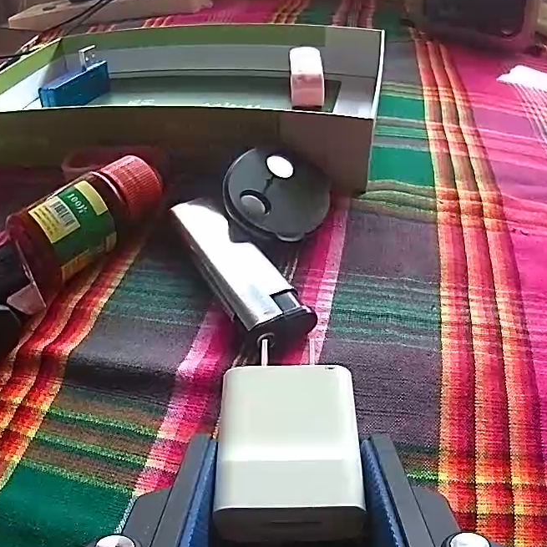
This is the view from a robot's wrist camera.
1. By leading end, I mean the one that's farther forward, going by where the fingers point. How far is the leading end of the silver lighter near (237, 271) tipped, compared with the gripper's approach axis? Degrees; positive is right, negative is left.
-34
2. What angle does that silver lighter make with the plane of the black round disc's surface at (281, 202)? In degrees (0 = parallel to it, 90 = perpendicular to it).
26 degrees
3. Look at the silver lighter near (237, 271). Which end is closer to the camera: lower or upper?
lower
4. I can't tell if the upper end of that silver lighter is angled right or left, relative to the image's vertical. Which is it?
left
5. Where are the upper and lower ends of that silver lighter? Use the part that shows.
(180, 200) and (294, 343)
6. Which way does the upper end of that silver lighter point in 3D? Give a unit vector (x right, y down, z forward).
[-0.49, -0.56, 0.67]
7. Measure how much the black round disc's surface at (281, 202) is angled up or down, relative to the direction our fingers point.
38 degrees up
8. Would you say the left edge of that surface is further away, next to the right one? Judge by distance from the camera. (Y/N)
N
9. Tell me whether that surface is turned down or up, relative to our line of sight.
up
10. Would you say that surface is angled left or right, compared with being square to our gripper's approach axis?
right
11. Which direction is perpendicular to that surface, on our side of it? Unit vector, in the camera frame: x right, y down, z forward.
[0.29, -0.46, -0.84]
